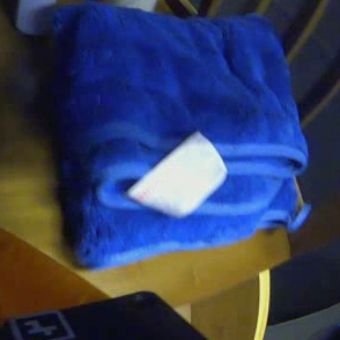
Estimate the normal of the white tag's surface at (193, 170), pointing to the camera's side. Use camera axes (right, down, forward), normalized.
(0.41, -0.38, -0.83)

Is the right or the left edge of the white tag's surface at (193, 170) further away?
right

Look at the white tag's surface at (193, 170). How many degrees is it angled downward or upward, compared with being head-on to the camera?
26 degrees up

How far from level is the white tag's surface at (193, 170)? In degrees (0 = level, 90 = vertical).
4 degrees

